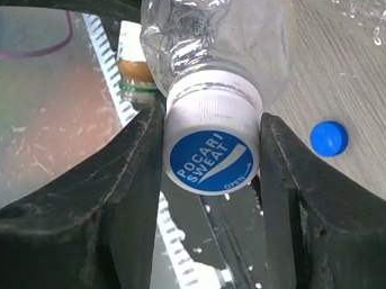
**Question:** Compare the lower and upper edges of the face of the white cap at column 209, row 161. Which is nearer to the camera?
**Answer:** the upper edge

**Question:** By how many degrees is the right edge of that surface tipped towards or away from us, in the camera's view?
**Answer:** away from us by 2 degrees

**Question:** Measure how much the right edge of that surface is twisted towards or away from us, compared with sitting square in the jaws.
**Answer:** away from us by 3 degrees

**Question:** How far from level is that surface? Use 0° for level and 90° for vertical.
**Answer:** 46 degrees

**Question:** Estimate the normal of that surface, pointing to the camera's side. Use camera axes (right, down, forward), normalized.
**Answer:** (0.00, 0.55, -0.84)

